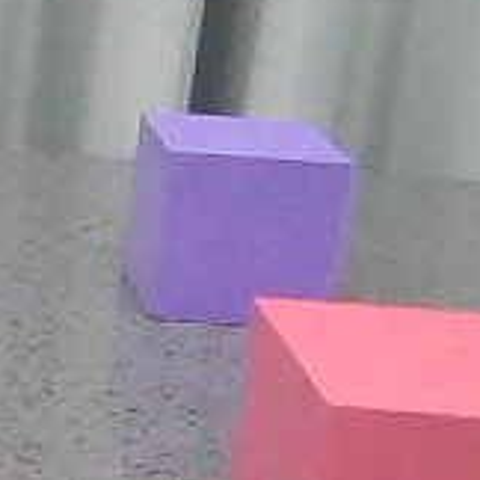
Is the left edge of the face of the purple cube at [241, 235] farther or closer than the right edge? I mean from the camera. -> Closer.
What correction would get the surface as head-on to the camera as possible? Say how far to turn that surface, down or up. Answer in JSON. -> {"turn": "up", "degrees": 20}
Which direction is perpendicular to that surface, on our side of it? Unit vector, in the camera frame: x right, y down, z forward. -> (0.17, 0.34, -0.93)
